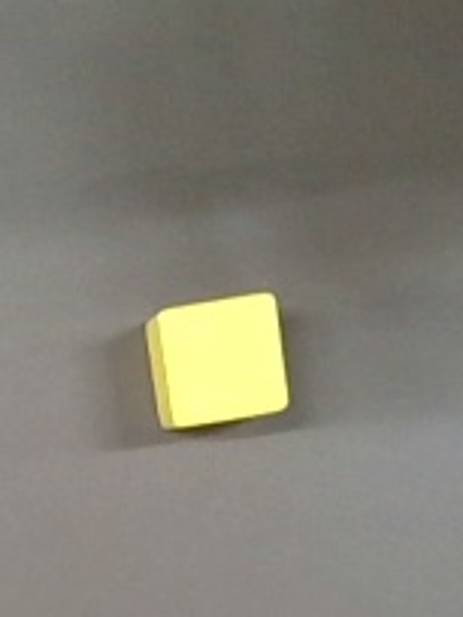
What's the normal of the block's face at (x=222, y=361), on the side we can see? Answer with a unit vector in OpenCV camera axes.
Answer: [0.15, -0.11, -0.98]
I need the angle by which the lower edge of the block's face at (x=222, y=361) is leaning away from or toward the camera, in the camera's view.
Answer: 4° toward
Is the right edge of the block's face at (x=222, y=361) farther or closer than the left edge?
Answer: farther
